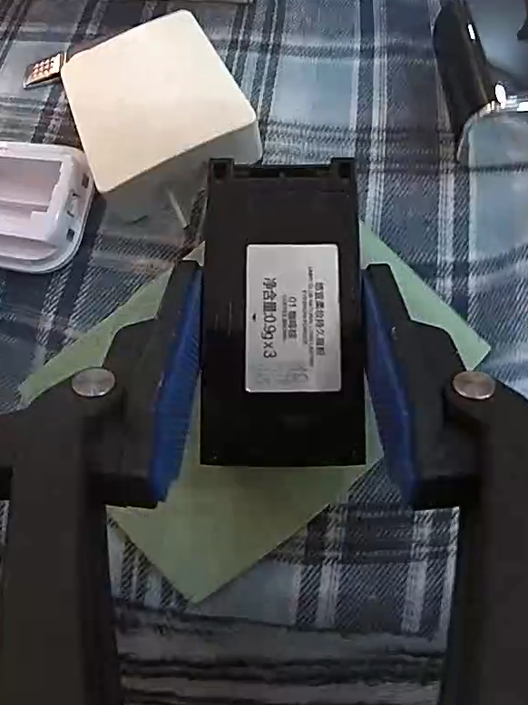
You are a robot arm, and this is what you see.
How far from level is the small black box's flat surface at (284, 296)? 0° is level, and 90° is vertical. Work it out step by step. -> Normal (right, down, forward): [-0.08, -0.05, -1.00]
Up: [-0.09, -0.17, -0.98]
Result: 7°
